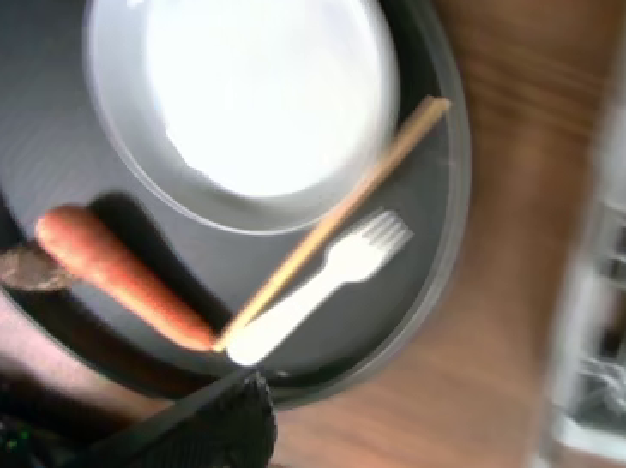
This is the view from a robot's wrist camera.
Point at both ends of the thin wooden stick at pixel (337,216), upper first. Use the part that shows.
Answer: (446,99) and (214,349)
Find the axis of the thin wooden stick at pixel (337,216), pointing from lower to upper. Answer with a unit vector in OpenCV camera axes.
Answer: [0.55, -0.64, -0.54]
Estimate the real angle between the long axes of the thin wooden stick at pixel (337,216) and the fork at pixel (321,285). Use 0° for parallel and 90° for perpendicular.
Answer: 6 deg
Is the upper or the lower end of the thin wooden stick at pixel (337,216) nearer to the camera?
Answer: the upper end
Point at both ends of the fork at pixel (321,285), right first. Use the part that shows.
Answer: (401,219) and (232,359)
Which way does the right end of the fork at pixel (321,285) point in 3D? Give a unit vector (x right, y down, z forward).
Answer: [0.62, -0.57, -0.53]
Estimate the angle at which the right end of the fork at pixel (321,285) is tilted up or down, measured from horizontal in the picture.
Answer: 40 deg up
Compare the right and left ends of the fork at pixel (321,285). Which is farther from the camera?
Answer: the left end
